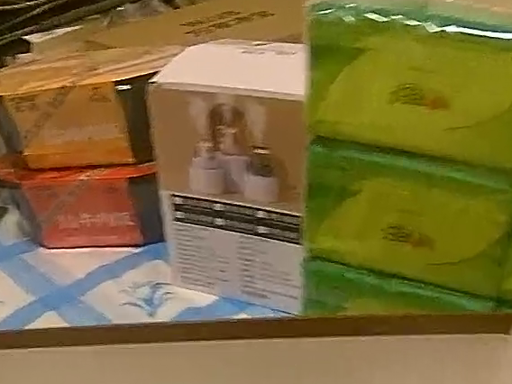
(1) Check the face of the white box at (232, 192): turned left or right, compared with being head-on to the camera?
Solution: left
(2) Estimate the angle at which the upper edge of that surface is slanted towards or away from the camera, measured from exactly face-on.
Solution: towards by 29°
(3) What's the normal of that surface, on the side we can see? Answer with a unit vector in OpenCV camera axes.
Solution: [-0.43, 0.42, -0.80]
